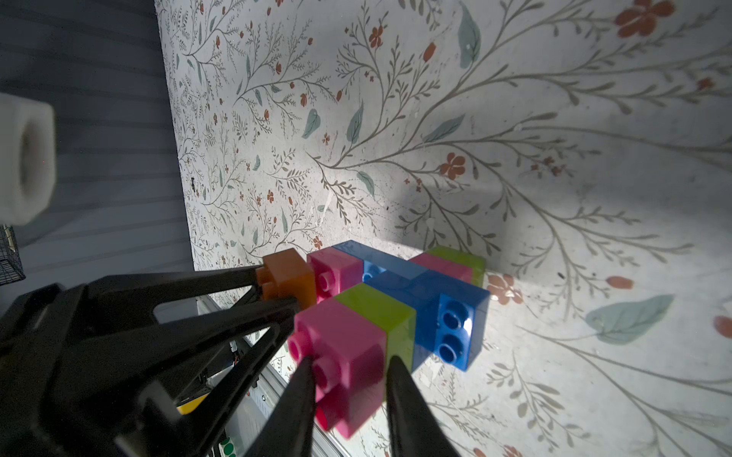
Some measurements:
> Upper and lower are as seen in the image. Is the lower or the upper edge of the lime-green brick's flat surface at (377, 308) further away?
The upper edge
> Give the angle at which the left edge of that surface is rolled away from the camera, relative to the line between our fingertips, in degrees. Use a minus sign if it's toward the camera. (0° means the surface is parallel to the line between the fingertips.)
-1
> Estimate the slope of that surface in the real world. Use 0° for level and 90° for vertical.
89 degrees
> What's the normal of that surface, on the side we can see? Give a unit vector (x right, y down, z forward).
[0.04, -0.95, -0.30]
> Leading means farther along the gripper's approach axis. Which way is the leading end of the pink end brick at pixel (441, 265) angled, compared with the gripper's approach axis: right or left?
Left
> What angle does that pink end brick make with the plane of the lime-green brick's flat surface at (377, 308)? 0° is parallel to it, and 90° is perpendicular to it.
0 degrees
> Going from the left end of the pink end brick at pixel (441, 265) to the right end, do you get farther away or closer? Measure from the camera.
Closer
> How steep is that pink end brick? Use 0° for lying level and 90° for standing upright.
3 degrees
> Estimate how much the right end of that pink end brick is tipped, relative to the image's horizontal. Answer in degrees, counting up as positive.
-19
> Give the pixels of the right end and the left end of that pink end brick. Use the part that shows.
(473, 276) and (411, 255)
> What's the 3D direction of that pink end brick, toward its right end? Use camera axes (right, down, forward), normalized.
[0.78, 0.22, -0.58]
